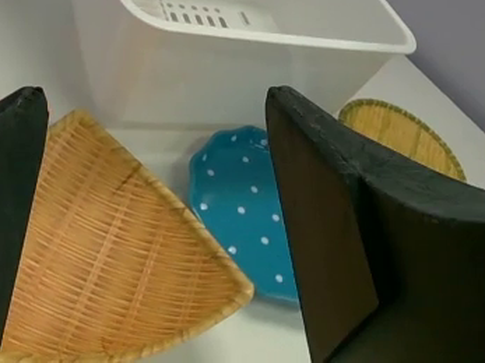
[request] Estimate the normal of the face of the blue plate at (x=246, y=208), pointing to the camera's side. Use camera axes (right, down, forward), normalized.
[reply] x=0.45, y=-0.56, z=-0.69
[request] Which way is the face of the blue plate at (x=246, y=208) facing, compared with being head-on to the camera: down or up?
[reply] up
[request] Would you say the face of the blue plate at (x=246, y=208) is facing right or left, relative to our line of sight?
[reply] right
